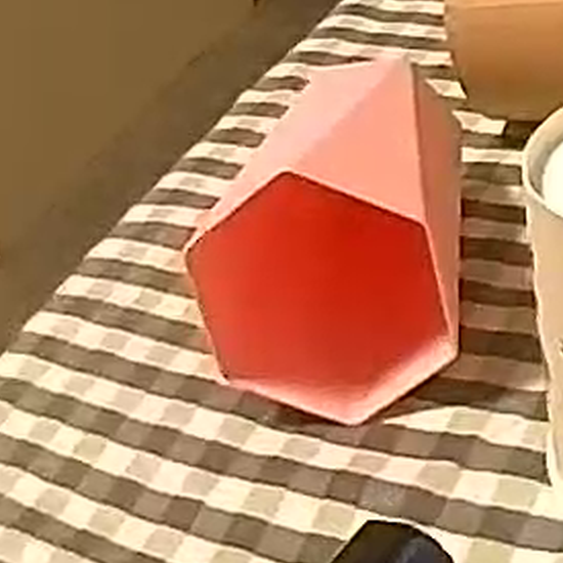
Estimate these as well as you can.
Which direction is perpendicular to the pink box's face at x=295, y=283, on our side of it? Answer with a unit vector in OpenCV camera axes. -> x=-0.05, y=0.58, z=-0.82
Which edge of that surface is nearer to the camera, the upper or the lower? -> upper
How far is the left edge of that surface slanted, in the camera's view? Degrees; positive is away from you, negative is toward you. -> 3
